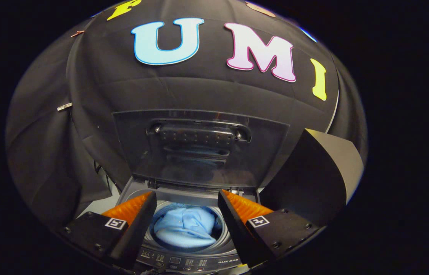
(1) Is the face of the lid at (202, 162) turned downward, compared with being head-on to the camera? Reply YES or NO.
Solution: YES
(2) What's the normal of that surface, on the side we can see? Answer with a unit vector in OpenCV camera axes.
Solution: [0.07, 0.53, -0.84]
